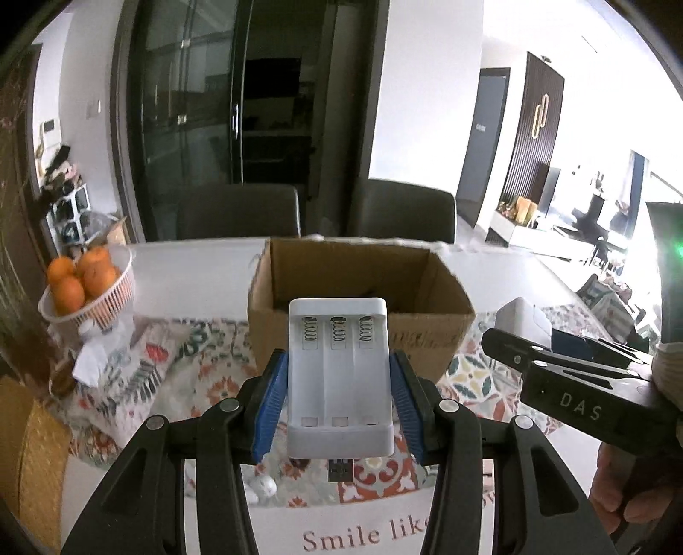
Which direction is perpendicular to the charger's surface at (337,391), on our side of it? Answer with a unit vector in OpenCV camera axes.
[0.02, -0.43, -0.90]
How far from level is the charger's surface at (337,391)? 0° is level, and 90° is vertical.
29 degrees
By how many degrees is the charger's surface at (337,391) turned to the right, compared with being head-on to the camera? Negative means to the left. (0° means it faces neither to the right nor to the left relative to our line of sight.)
0
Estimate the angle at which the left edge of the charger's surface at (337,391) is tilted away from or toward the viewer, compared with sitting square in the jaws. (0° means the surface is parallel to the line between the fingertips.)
0 degrees
